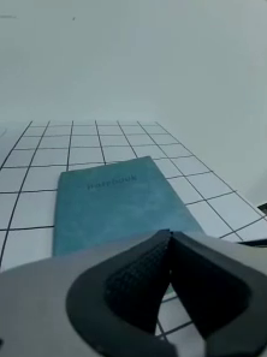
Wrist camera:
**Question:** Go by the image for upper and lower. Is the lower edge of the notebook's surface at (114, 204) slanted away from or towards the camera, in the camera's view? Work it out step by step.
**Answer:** Normal (right, down, forward): (-0.09, -0.79, -0.61)
Result: towards

